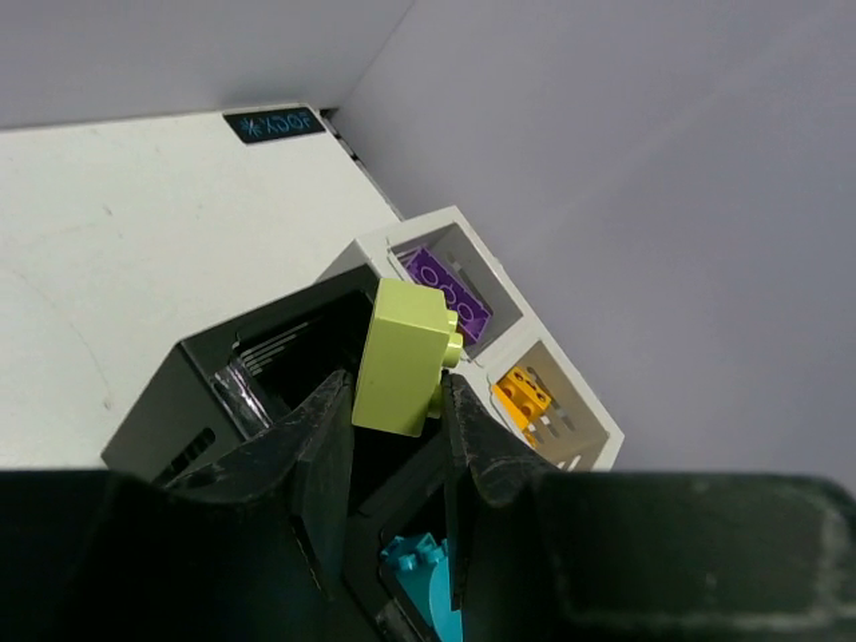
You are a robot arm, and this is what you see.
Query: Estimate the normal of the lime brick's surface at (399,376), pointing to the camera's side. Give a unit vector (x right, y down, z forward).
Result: [0.04, 0.40, -0.92]
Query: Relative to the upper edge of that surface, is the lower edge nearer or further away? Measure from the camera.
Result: Further away.
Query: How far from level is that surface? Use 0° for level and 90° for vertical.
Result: 66°.
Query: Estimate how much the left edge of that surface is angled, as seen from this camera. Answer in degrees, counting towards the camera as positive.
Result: 0
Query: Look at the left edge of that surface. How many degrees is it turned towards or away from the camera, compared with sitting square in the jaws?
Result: 2° towards.
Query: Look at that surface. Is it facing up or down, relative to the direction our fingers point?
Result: Up.
